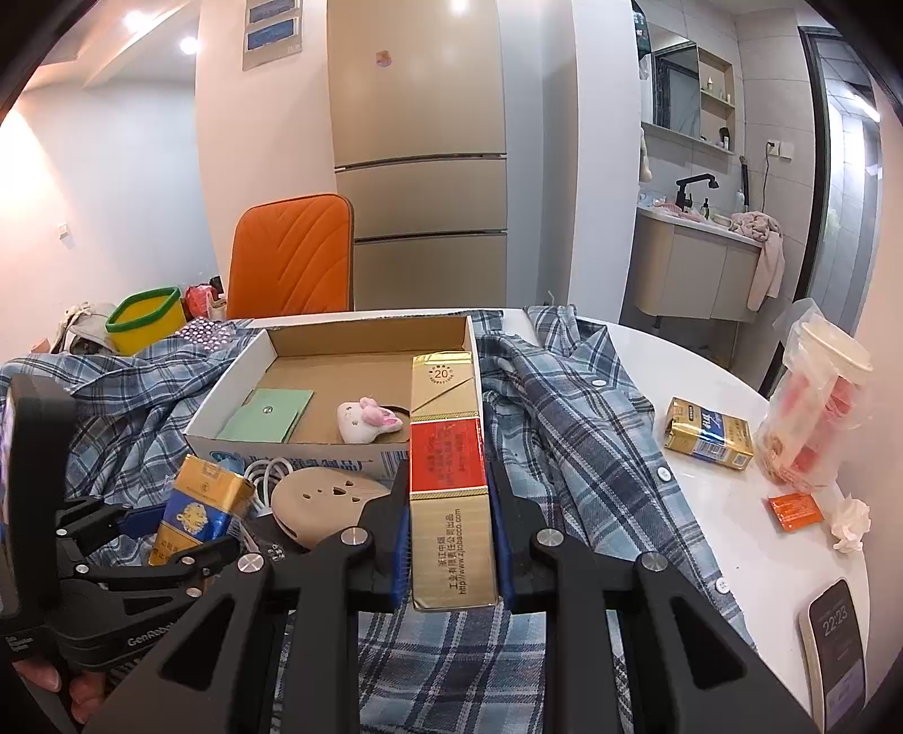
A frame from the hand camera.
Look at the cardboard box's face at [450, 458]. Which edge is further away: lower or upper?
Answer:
the upper edge
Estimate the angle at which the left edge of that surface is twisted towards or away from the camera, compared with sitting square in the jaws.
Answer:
away from the camera by 4 deg
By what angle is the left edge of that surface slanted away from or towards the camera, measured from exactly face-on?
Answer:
away from the camera by 4 deg
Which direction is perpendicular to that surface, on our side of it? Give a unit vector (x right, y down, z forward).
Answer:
(-0.07, -0.65, -0.76)
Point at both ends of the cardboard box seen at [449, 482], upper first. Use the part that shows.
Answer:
[441, 352] and [457, 610]
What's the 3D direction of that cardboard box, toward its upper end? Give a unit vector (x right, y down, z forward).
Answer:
(-0.06, -0.76, 0.65)
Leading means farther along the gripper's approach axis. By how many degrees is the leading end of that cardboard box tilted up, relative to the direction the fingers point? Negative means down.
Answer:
37
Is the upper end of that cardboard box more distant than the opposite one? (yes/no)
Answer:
yes
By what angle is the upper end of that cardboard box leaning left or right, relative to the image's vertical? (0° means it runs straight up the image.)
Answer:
left by 4 deg
